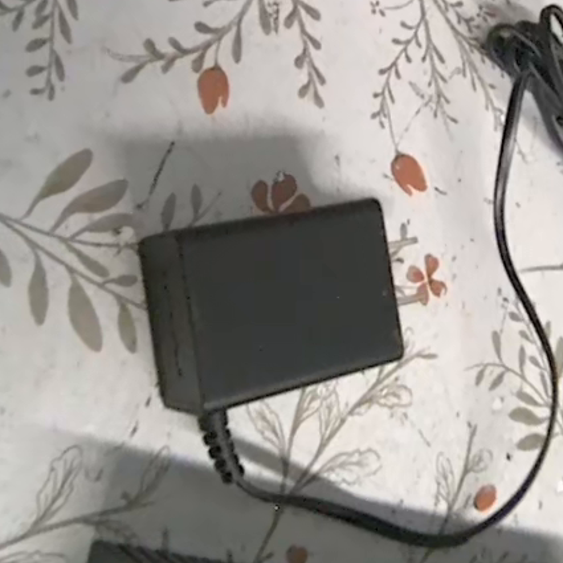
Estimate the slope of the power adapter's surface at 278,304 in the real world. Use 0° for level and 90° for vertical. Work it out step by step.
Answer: Normal (right, down, forward): x=0.44, y=-0.04, z=-0.90
Up: x=0.45, y=-0.04, z=-0.89
Result: 1 degree.
